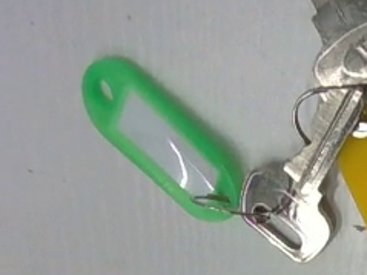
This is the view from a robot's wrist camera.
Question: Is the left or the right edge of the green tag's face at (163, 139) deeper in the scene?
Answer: left

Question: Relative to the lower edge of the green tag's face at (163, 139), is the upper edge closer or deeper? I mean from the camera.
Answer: closer

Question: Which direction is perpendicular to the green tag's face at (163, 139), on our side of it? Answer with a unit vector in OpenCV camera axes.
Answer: [-0.68, 0.27, -0.68]

